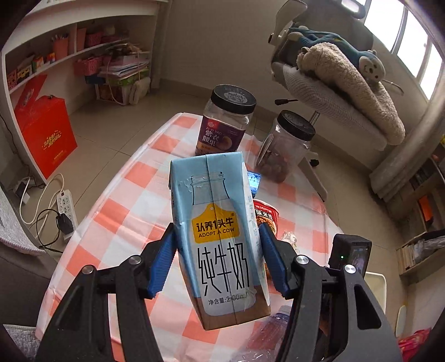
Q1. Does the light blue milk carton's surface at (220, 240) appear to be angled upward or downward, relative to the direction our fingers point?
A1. Up.

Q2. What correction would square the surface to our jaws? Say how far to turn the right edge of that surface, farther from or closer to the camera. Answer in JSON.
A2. {"turn": "closer", "degrees": 1}

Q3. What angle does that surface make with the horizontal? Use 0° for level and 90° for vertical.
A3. 26 deg.

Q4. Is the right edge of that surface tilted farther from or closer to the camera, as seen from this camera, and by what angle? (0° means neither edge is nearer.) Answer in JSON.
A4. {"direction": "farther", "degrees": 2}

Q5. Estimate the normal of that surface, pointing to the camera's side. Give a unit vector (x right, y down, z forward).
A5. (0.05, -0.26, -0.96)

